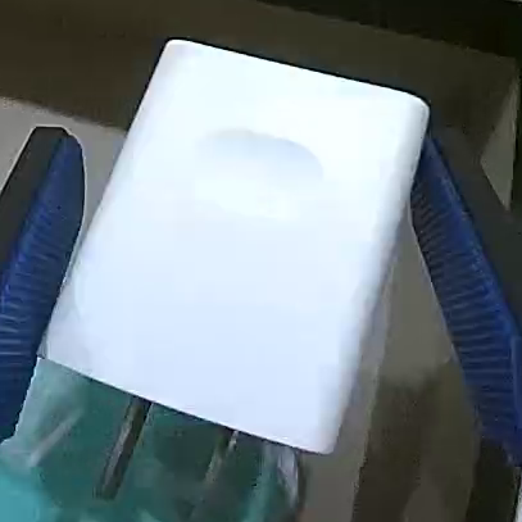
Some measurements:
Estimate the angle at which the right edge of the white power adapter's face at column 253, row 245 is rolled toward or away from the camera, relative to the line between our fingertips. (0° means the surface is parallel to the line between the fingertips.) 5 deg toward
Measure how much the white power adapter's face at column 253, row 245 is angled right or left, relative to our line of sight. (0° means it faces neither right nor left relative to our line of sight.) 4 deg left
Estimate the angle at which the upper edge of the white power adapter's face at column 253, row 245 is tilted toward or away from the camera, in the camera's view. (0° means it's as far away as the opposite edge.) 15 deg away
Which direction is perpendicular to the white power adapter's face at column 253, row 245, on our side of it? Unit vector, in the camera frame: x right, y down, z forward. x=-0.06, y=-0.23, z=-0.97
